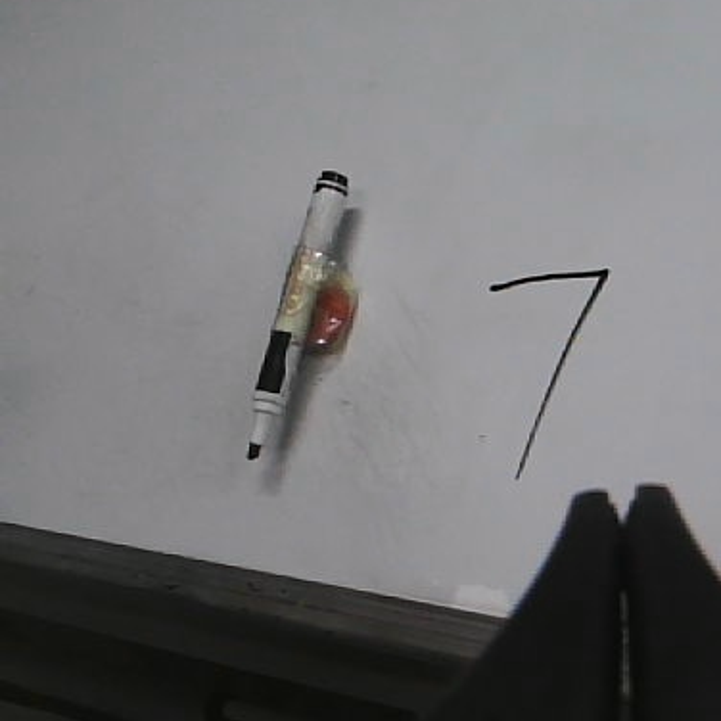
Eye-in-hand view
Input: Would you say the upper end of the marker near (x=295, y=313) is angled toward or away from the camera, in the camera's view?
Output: Away.
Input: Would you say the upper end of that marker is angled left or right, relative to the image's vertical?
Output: Right.
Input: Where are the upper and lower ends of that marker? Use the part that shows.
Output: (x=336, y=172) and (x=252, y=459)
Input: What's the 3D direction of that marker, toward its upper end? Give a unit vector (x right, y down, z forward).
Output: x=0.24, y=-0.96, z=0.12
